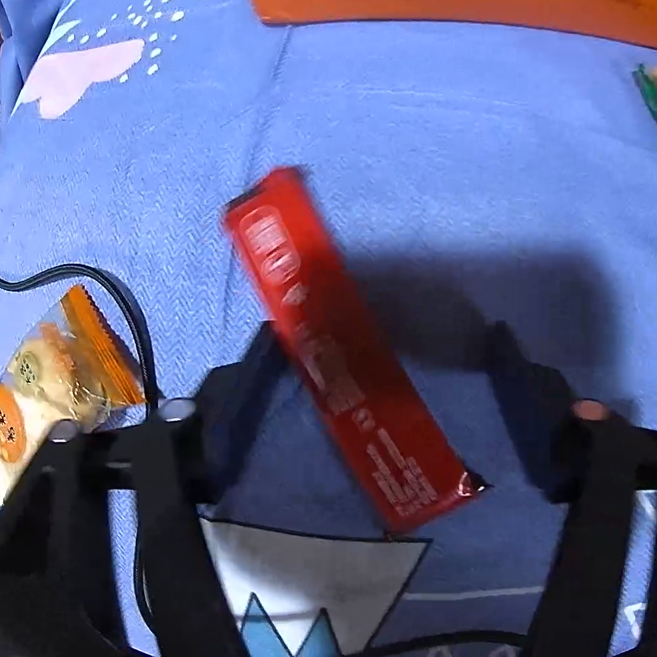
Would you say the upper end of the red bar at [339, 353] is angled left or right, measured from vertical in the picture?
left

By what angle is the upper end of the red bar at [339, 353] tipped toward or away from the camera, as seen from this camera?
away by 7 degrees

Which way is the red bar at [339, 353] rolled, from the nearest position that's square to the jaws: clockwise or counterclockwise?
counterclockwise

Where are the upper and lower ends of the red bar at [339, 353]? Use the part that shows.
[256, 177] and [434, 521]

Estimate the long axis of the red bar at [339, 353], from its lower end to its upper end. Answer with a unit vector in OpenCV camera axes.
[-0.44, -0.88, 0.16]

